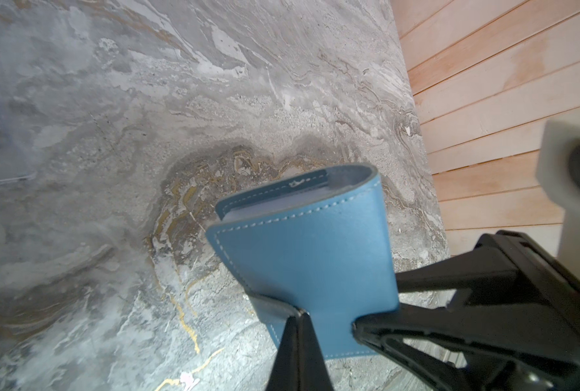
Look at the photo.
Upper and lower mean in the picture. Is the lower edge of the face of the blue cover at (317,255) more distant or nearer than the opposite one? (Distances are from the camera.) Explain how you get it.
Normal (right, down, forward): (-0.06, 0.46, -0.89)
Result: more distant
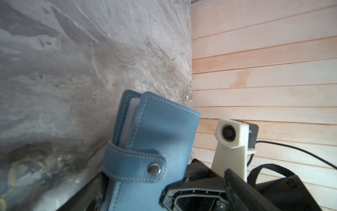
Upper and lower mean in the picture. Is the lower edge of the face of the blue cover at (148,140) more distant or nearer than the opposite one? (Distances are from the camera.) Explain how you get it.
Normal (right, down, forward): (0.56, 0.17, -0.81)
Result: more distant
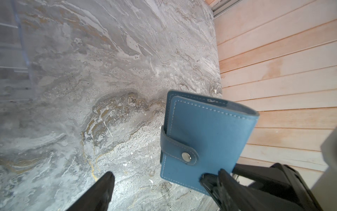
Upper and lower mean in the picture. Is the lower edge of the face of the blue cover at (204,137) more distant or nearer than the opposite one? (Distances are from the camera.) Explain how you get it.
Normal (right, down, forward): (-0.25, 0.41, -0.88)
Result: more distant
